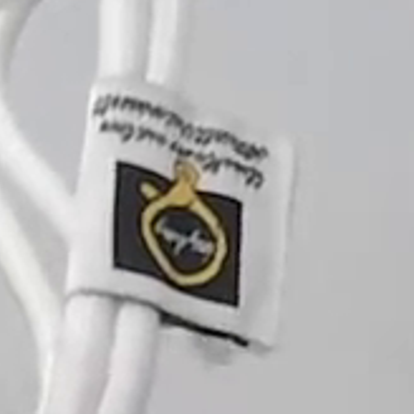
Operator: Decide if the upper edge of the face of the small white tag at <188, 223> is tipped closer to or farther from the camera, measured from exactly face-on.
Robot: Farther
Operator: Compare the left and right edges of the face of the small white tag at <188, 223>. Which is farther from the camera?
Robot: Right
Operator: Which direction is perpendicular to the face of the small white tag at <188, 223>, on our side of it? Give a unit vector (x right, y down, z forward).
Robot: [0.40, -0.25, -0.88]
